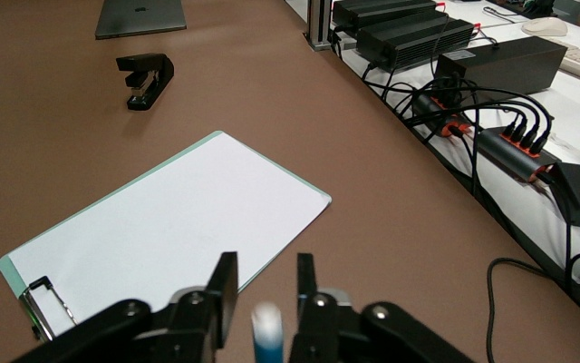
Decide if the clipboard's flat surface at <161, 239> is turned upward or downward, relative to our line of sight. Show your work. Normal (right, down, forward): (0.01, -0.71, -0.70)
Result: up
